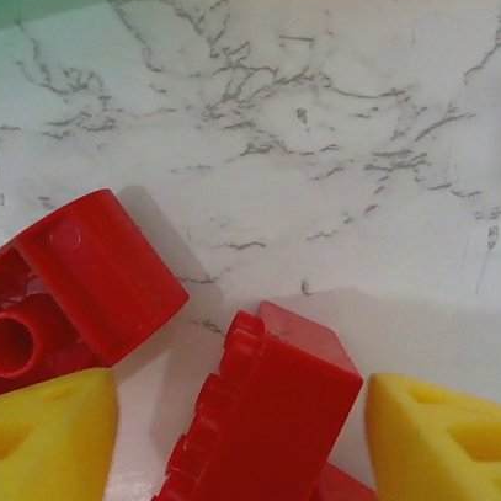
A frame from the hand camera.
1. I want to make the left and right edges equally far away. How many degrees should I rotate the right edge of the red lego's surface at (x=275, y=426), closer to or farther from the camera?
Turn it 2 deg closer to the camera
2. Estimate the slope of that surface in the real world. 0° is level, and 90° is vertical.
4 deg
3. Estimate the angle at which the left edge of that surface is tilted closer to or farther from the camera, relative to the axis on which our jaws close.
1 deg farther from the camera
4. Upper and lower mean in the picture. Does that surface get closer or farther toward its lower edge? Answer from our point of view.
Farther
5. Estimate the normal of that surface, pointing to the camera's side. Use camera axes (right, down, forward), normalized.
x=-0.01, y=0.19, z=-0.98
